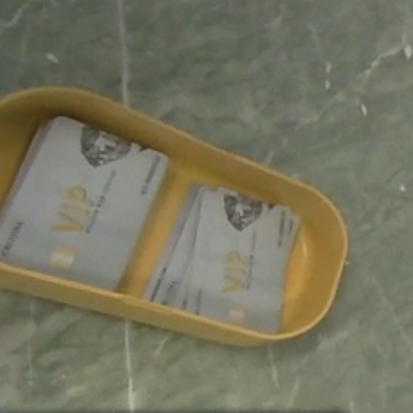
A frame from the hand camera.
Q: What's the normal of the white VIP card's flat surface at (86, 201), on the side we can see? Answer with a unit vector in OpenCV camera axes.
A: (0.40, -0.24, -0.89)
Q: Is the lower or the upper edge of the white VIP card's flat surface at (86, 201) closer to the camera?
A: Lower.
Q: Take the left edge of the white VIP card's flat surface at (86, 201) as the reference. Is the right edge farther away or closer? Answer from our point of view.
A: Farther away.
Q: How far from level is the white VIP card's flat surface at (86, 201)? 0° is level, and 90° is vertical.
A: 1°.
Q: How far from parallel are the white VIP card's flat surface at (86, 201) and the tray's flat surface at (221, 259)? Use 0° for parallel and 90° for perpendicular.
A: 1°.
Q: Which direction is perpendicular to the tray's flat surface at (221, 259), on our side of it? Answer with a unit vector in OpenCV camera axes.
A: (0.42, -0.25, -0.87)
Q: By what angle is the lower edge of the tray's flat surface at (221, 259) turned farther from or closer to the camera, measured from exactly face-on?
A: 13° closer.
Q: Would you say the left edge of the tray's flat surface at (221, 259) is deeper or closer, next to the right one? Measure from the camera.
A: Closer.
